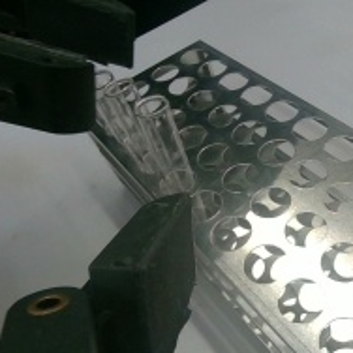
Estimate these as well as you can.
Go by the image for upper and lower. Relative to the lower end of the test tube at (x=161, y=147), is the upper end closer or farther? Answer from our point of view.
Farther.
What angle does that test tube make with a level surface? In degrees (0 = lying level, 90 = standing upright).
5°.
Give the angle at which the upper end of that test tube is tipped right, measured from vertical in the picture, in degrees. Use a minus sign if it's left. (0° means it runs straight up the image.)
-19
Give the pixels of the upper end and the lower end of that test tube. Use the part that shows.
(x=144, y=97) and (x=177, y=194)
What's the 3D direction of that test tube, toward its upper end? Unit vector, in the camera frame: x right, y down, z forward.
[-0.23, -0.69, 0.69]
